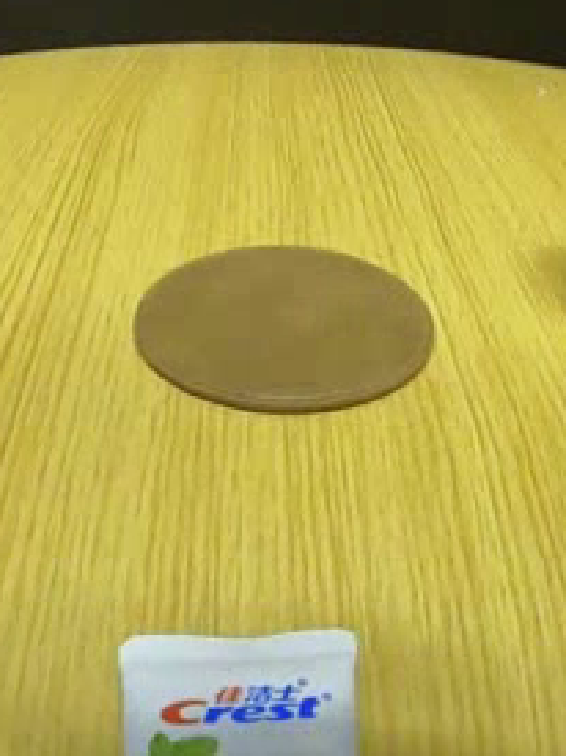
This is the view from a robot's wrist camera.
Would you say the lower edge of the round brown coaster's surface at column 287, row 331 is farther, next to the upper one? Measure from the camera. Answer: No
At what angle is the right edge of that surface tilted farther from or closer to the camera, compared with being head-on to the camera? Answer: 4 degrees farther
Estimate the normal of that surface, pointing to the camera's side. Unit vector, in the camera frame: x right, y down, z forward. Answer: [0.04, -0.76, -0.64]
